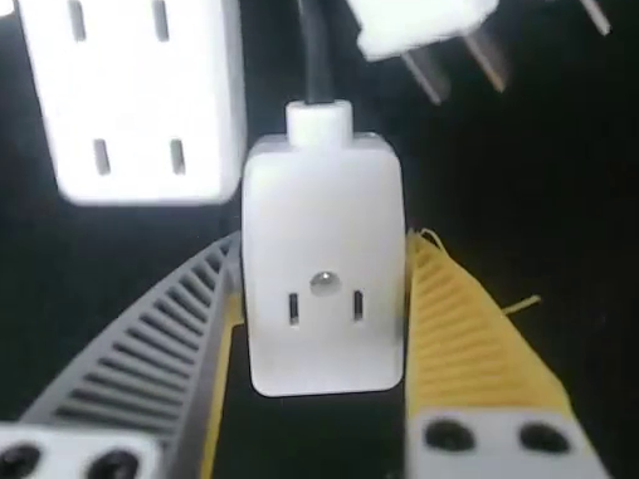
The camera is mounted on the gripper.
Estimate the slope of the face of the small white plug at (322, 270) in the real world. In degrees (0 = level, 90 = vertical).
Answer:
13°
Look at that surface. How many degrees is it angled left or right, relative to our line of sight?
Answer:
left by 1°
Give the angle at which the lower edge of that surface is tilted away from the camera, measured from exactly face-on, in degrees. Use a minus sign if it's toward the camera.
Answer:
26
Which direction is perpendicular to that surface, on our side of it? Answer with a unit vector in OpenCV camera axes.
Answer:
(-0.02, 0.39, -0.92)
